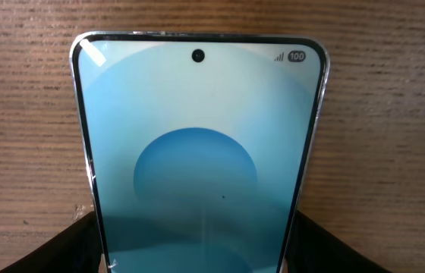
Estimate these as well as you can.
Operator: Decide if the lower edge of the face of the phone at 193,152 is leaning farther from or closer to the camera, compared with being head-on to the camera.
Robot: farther
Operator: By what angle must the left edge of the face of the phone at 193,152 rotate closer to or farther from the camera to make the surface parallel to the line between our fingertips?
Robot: turn it 1° farther from the camera
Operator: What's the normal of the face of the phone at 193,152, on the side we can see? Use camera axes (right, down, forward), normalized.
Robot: (0.08, 0.36, -0.93)
